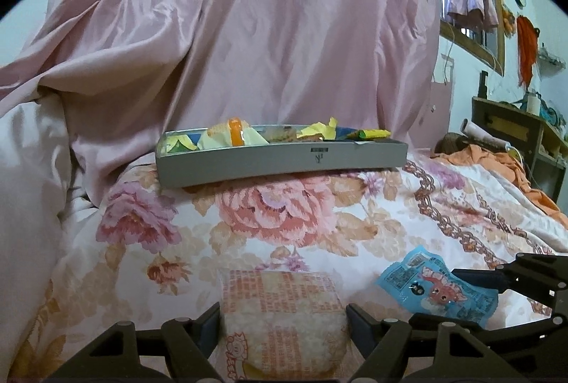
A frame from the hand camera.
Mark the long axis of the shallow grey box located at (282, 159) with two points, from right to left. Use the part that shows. (408, 157) and (157, 174)
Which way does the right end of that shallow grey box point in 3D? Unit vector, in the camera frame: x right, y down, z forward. [0.92, -0.11, 0.37]
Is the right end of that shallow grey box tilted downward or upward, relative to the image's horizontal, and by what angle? Up by 4°.
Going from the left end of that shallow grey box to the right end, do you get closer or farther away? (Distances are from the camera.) Farther away.
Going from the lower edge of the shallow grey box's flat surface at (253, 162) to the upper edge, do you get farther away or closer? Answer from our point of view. Closer.
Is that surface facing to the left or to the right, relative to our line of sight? Right.
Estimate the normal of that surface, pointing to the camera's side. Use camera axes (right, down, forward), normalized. [0.38, 0.46, -0.80]
